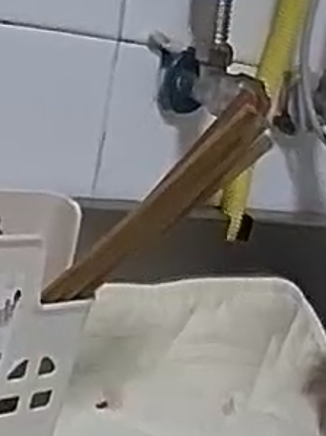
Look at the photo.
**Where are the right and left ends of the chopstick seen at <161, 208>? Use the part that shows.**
<272, 108> and <46, 307>

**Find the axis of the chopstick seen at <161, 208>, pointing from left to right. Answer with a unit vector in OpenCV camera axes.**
(0.74, -0.63, -0.24)

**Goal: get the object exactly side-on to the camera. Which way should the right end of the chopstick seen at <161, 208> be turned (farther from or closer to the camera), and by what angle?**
turn it 14 degrees farther from the camera

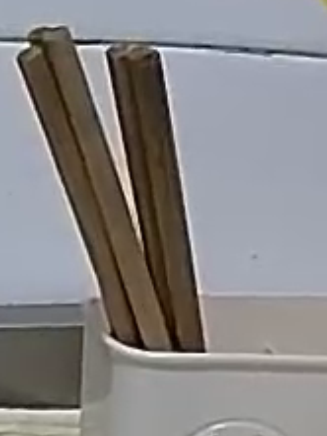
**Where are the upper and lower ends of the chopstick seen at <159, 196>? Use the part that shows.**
<128, 42> and <189, 352>

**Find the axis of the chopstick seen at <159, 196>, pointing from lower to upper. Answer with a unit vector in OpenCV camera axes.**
(-0.16, -0.83, -0.54)

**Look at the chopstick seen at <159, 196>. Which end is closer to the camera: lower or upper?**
the upper end

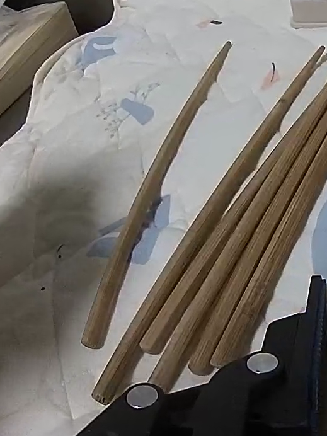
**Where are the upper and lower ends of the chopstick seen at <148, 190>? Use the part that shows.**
<230, 42> and <88, 347>

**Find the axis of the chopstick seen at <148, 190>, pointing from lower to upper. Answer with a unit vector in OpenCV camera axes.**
(0.33, -0.78, 0.53)

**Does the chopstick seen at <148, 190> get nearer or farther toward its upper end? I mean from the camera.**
farther

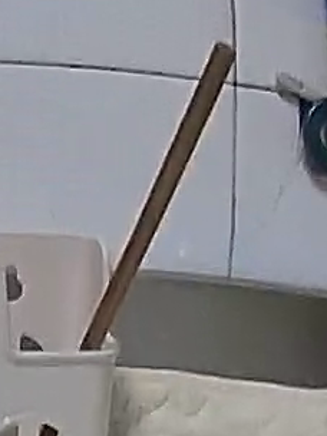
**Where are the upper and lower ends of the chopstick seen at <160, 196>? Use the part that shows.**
<228, 42> and <86, 351>

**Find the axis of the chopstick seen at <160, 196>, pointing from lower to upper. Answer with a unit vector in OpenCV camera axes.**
(0.41, -0.80, -0.43)

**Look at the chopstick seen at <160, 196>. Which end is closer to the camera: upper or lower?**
the upper end

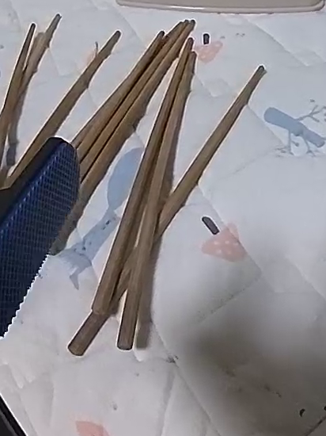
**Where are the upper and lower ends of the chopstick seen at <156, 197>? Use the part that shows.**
<192, 43> and <125, 350>

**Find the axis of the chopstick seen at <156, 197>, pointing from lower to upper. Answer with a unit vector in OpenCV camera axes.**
(0.17, -0.82, 0.54)

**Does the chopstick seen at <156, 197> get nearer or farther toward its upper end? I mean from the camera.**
farther

